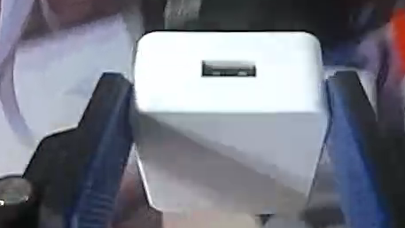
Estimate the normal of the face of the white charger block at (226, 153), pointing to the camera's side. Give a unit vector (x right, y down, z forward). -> (-0.05, 0.81, -0.59)
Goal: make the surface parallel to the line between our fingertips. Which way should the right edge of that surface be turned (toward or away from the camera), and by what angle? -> turn it away from the camera by 1°
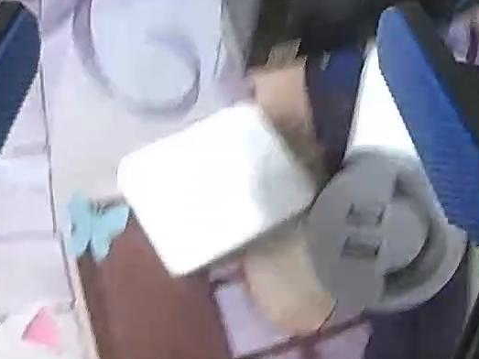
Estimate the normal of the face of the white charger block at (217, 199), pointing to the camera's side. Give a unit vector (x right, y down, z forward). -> (0.01, -0.35, -0.94)
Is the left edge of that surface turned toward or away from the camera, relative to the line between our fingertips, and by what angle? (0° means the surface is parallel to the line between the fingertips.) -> away by 2°
